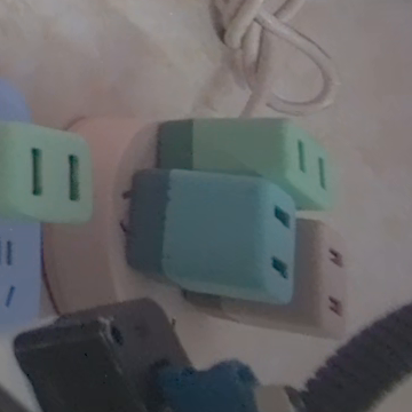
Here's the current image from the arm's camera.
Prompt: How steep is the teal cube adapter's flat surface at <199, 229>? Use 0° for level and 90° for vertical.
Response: 89°

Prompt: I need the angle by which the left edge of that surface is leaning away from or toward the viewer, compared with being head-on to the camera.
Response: 22° away from the viewer

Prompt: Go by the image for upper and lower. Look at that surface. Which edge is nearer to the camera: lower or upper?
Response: the lower edge

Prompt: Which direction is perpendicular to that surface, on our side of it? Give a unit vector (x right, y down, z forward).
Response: x=-0.35, y=-0.27, z=-0.90

